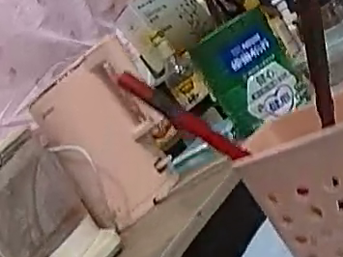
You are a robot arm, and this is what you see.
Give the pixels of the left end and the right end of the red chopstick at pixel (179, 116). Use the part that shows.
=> (114, 72) and (244, 160)
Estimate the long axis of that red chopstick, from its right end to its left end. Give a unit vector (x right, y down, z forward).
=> (-0.84, -0.53, -0.12)
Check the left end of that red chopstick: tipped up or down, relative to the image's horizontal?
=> up
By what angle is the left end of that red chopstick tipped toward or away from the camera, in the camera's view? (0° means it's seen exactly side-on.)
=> toward by 7°
